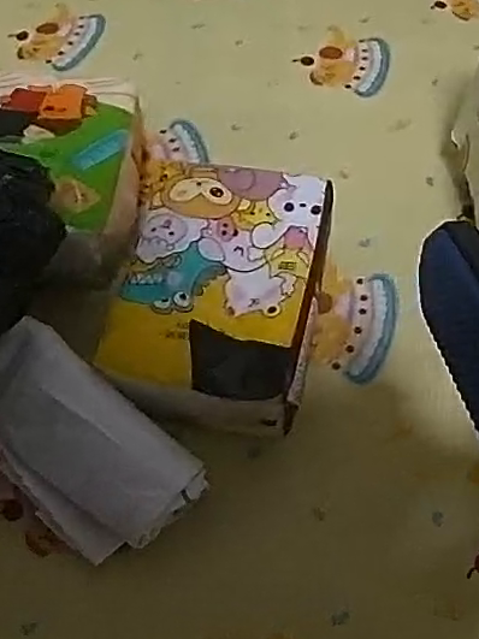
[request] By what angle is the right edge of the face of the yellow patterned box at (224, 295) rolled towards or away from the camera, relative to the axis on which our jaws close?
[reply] 2° away from the camera.
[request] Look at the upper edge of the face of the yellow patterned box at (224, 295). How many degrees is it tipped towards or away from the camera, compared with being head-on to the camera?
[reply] 31° away from the camera.
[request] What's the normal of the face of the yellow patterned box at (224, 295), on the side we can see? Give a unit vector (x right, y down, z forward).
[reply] [0.10, -0.49, -0.87]
